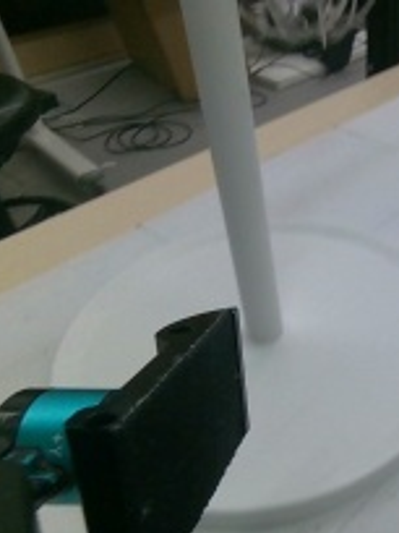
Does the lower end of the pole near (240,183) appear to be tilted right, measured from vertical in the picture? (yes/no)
Yes

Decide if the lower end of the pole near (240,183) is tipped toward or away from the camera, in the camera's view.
Away

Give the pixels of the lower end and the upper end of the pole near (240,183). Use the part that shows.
(266,342) and (210,0)

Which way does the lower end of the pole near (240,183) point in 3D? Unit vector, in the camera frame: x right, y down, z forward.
x=0.17, y=0.78, z=0.60

